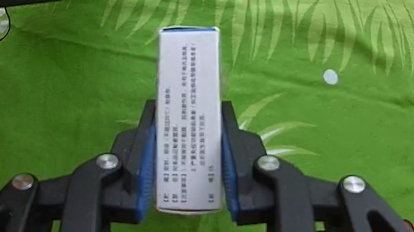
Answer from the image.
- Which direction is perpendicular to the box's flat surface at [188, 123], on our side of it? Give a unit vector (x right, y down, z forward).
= (0.00, -0.15, -0.99)
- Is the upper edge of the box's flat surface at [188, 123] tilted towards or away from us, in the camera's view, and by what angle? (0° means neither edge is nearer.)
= 7 deg away
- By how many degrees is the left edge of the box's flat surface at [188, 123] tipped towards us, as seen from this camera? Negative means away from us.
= -4
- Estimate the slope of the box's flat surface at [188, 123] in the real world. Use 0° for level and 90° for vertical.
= 4 deg
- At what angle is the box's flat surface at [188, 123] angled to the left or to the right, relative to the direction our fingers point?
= 5 deg left
